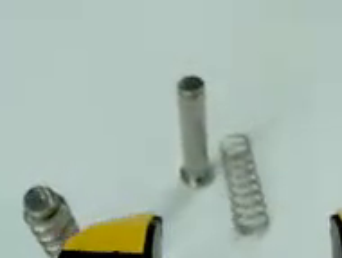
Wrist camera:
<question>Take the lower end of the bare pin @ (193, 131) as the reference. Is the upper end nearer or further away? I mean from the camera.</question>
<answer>nearer</answer>
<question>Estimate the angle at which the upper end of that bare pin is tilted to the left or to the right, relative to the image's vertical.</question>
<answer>to the left by 4°</answer>
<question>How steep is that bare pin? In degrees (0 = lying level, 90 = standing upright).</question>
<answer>89°</answer>
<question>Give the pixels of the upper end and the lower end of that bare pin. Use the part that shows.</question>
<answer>(190, 76) and (197, 186)</answer>
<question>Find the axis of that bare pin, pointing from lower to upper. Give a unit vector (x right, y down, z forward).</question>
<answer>[-0.08, -0.72, -0.69]</answer>
